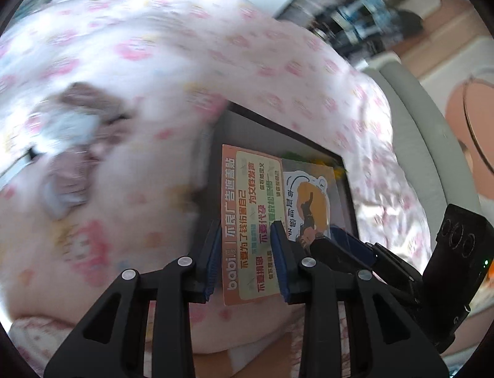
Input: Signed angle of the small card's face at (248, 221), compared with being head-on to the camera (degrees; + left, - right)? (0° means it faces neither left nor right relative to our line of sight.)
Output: -24
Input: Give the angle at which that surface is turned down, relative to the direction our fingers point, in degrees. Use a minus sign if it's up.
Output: -36
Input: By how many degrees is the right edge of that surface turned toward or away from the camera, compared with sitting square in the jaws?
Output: 22° away
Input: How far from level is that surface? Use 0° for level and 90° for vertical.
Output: 9°
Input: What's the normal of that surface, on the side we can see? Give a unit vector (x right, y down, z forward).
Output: [0.39, -0.27, -0.88]
